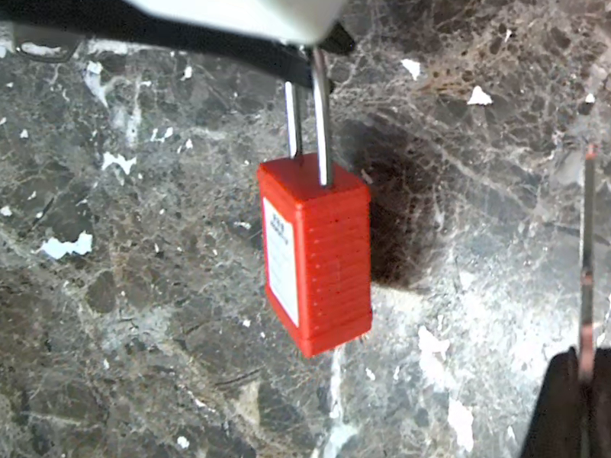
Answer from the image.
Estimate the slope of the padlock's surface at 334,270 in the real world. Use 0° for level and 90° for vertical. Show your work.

Normal (right, down, forward): [0.26, 0.38, -0.89]
Up: [-0.68, 0.14, -0.72]
Result: 59 degrees

